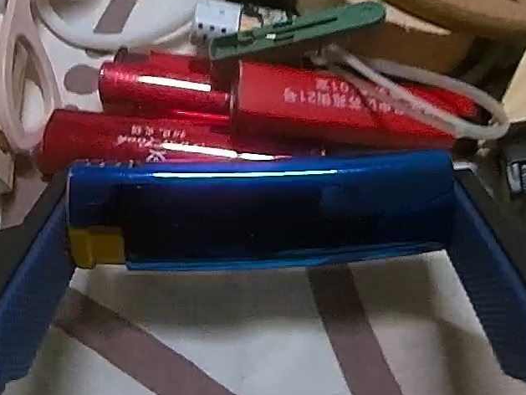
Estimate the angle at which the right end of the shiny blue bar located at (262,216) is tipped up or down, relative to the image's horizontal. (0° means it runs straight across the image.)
2° up.

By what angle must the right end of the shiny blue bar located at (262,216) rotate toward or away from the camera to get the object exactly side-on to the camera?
Turn it 5° toward the camera.

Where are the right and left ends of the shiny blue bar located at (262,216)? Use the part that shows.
(456,200) and (67,214)

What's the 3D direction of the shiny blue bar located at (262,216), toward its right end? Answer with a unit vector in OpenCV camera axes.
(1.00, -0.03, 0.07)

